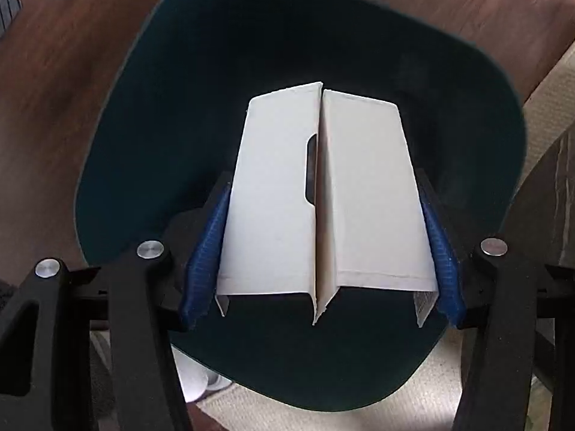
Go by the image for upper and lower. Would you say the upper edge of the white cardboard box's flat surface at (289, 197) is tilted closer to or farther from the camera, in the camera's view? farther
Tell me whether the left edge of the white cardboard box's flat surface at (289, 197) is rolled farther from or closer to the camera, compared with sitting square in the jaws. farther
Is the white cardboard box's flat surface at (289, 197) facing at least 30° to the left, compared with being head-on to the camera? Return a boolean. false
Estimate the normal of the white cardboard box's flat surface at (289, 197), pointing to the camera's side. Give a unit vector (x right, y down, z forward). (-0.21, -0.41, -0.89)
